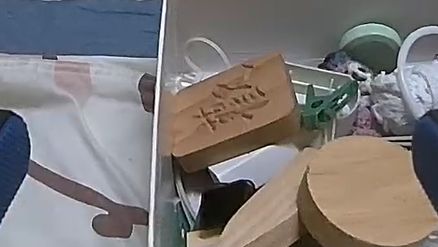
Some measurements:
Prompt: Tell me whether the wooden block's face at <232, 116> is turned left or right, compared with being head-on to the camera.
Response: left

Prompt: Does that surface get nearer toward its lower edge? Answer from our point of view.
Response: yes

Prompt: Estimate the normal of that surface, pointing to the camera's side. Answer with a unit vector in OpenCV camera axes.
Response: [-0.42, -0.65, -0.63]

